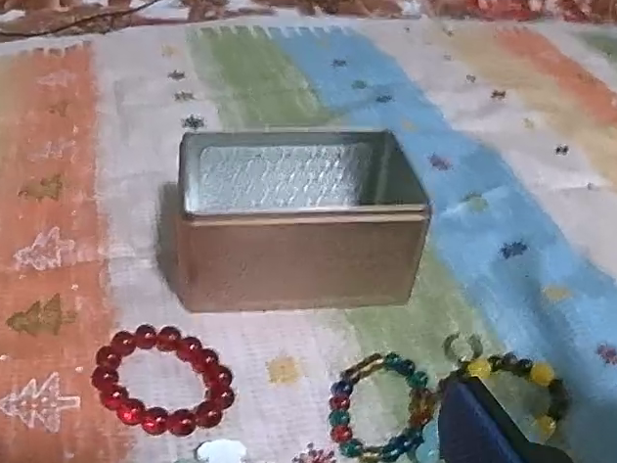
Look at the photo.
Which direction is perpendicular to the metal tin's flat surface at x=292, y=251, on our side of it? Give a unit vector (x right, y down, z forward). x=0.15, y=0.58, z=-0.80
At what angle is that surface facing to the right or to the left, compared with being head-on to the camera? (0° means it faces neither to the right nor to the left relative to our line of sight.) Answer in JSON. {"direction": "right", "degrees": 10}
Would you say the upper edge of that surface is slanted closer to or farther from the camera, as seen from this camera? Closer
